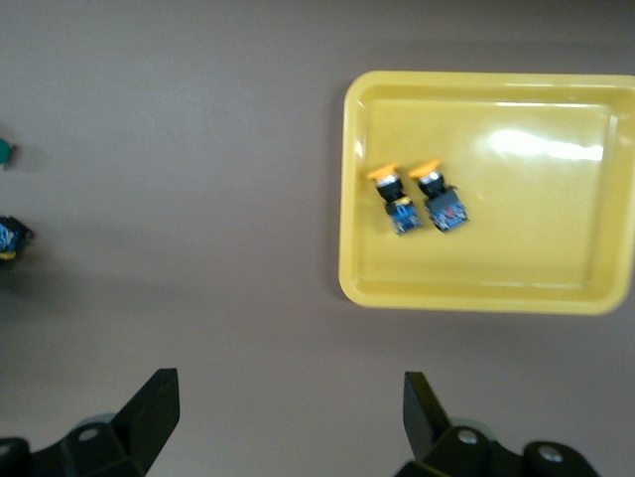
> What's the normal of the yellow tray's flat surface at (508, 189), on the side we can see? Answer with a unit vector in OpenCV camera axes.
[-0.05, 0.16, -0.99]
